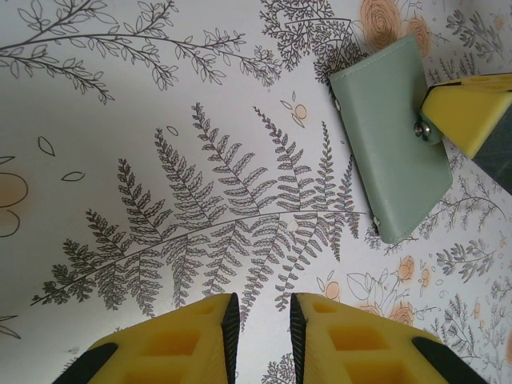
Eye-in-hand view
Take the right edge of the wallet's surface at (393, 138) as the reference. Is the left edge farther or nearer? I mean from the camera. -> nearer
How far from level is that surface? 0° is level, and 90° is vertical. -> 3°
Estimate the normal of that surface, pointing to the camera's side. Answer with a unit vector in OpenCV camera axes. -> x=0.51, y=0.07, z=-0.86
